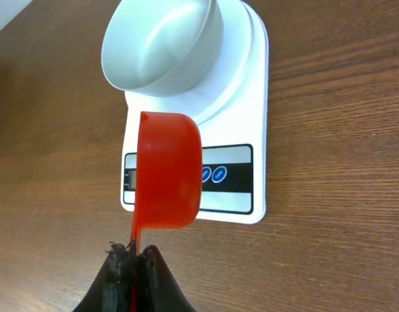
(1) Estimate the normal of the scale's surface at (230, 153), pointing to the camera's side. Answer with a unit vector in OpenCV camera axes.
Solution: [-0.49, -0.15, -0.86]
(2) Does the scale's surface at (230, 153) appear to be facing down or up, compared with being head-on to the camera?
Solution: Up.
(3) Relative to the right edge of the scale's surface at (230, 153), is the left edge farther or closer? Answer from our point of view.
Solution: Farther.
